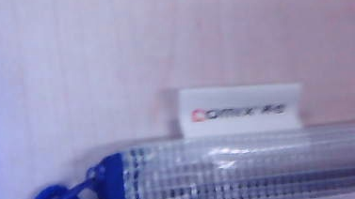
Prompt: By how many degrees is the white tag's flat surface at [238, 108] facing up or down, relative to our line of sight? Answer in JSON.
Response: {"direction": "up", "degrees": 9}

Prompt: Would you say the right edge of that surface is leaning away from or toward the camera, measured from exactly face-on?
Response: Away.

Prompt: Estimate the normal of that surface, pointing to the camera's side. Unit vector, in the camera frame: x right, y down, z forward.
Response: (0.29, -0.16, -0.94)

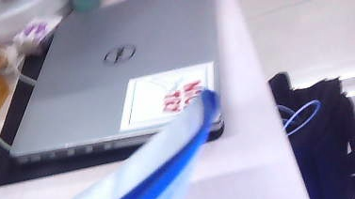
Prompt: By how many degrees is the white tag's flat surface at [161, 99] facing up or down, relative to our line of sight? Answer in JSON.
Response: {"direction": "up", "degrees": 56}

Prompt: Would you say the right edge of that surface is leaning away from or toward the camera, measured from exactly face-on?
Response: Toward.

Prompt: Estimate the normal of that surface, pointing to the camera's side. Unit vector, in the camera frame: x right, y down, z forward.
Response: (-0.21, -0.80, -0.56)

